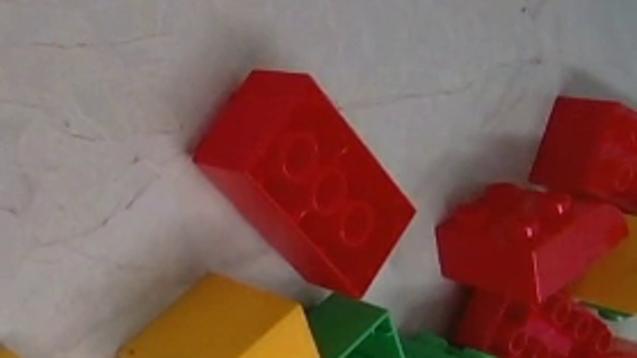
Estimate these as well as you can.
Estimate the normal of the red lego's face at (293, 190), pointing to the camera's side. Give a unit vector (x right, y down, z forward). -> [0.74, 0.20, -0.65]
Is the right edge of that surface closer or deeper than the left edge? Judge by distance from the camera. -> deeper
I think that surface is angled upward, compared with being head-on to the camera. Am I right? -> no
